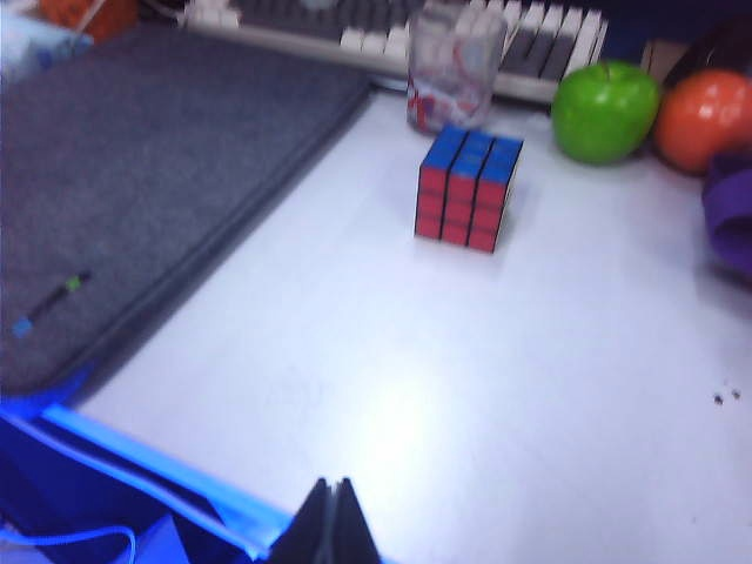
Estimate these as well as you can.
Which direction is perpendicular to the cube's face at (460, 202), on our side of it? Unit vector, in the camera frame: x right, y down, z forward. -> x=-0.34, y=0.65, z=-0.68
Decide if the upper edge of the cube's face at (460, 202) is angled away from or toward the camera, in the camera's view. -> toward
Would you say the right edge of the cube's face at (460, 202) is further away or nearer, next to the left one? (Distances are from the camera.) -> nearer
